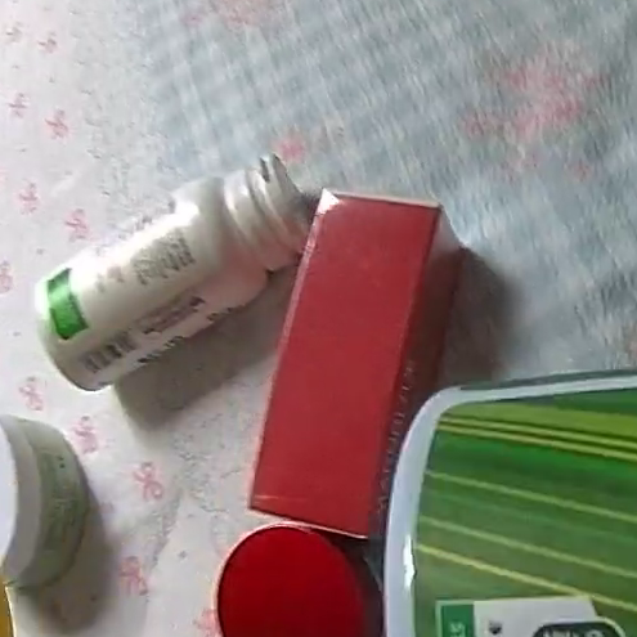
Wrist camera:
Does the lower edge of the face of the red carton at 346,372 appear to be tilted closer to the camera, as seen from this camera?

yes

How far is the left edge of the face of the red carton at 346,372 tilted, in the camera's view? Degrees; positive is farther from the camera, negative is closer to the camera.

19

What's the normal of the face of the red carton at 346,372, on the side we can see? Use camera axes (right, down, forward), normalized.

x=-0.36, y=-0.25, z=-0.90

